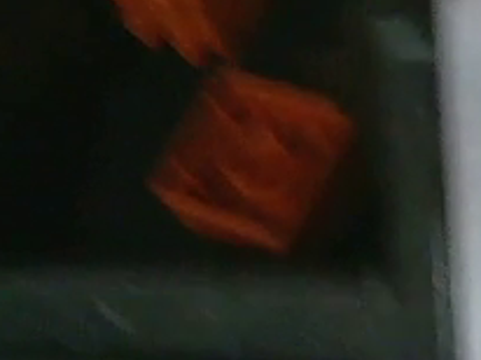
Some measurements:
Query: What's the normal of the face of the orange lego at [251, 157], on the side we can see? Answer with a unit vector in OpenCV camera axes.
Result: [-0.41, -0.45, -0.80]
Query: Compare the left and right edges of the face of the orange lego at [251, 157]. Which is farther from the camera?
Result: left
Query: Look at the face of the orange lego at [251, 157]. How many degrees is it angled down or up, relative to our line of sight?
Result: up by 30 degrees
